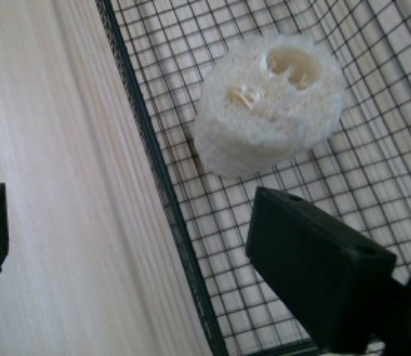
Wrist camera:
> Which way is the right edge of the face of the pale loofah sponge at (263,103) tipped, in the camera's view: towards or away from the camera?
Away.
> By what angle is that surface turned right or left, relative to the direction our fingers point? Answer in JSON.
{"direction": "left", "degrees": 17}
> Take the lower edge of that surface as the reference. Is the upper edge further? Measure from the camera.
Yes.
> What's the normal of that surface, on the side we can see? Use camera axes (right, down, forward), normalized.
x=0.08, y=-0.32, z=-0.94
